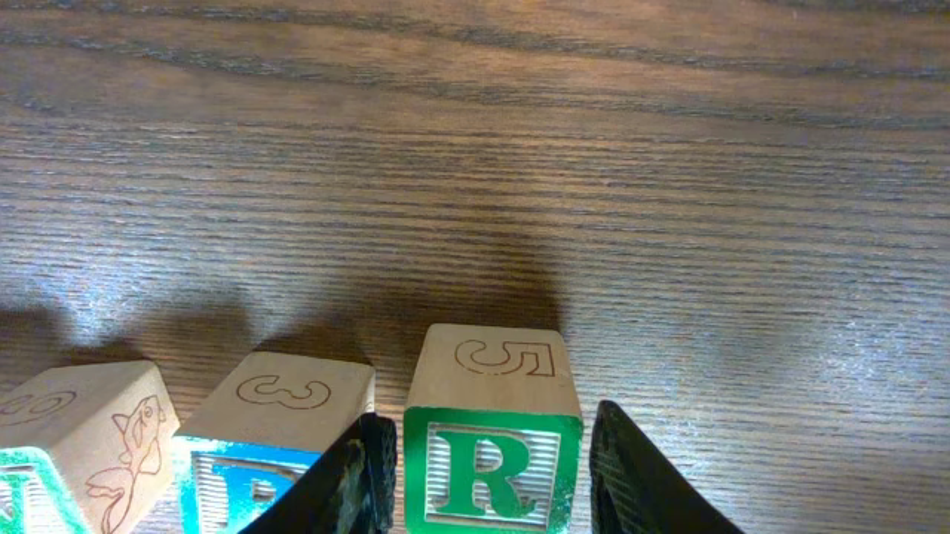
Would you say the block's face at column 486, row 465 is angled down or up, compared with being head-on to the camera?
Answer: down
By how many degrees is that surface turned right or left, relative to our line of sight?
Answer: left by 4 deg
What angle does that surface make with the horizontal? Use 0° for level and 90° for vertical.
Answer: 1 deg
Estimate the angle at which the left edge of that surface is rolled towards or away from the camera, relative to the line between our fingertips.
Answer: away from the camera by 4 deg
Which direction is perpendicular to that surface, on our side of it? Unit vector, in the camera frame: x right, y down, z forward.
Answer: (-0.07, 0.30, -0.95)
